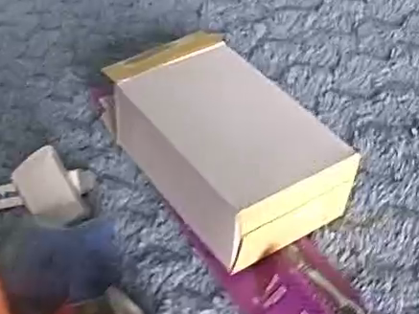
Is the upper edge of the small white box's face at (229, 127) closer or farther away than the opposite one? Farther away
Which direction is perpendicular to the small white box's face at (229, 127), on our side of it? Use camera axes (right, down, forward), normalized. [-0.03, -0.71, -0.70]
